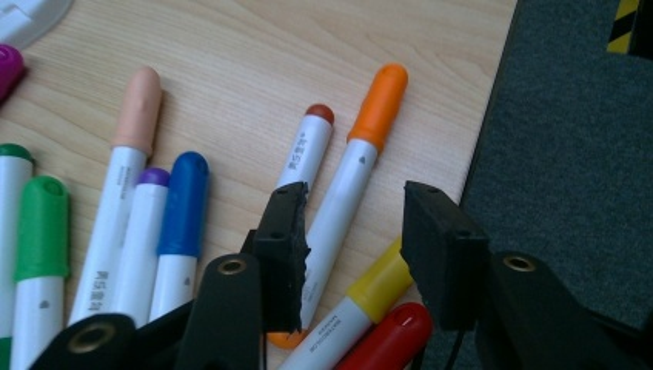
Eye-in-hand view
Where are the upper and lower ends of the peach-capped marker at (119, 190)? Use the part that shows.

(149, 67) and (86, 324)

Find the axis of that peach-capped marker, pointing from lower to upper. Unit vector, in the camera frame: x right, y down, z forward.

x=0.02, y=-0.94, z=0.34

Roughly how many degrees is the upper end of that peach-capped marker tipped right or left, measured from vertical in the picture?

right by 14°

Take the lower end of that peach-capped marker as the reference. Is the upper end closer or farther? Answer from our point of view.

farther

